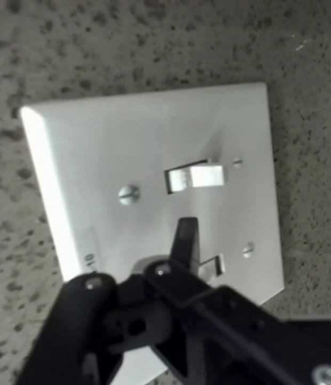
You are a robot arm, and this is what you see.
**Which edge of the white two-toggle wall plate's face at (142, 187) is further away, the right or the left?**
the right edge

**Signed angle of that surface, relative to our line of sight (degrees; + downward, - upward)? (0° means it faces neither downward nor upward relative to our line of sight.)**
6

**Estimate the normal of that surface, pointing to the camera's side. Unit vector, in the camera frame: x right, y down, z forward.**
[0.59, 0.10, -0.80]

